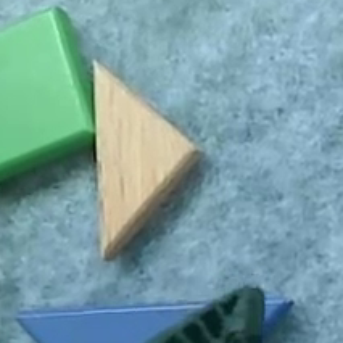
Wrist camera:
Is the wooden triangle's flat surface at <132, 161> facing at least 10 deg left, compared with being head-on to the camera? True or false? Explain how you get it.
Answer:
Normal (right, down, forward): (-0.35, -0.12, -0.93)
Result: True
